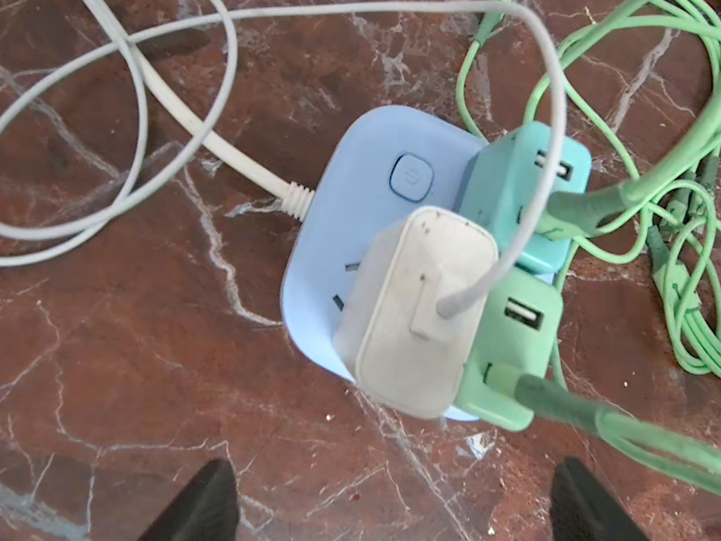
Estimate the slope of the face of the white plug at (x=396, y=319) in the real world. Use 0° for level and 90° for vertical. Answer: 3°.
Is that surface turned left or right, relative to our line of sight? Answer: Right.
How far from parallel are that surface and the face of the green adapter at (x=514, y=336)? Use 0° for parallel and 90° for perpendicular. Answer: 6°.
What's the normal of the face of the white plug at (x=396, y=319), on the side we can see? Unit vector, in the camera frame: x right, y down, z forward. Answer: [0.13, -0.02, -0.99]
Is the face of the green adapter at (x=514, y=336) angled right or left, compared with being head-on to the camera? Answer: Right.
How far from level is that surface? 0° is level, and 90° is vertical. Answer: 3°.
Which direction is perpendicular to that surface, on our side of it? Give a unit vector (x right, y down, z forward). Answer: [0.24, -0.03, -0.97]
